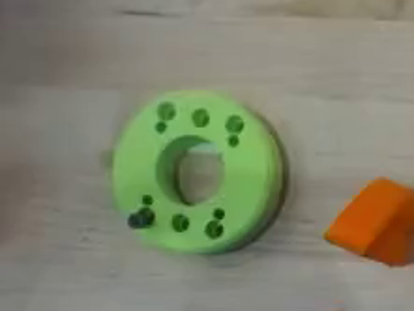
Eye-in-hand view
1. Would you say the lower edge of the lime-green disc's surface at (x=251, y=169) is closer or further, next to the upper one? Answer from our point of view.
closer
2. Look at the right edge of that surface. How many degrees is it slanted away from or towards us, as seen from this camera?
22° towards
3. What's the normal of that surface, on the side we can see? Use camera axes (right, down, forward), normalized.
(-0.42, -0.19, -0.89)
